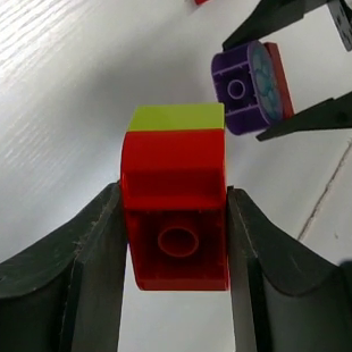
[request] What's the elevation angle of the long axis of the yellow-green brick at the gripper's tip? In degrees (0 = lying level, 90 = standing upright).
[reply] 46°
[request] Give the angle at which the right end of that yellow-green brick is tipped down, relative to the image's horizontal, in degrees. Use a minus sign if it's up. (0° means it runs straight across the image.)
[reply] -2
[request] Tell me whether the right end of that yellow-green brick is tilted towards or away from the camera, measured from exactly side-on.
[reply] towards
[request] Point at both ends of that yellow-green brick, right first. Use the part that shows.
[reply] (223,116) and (128,119)
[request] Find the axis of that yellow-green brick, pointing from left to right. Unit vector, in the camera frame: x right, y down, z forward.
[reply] x=0.98, y=-0.02, z=-0.19
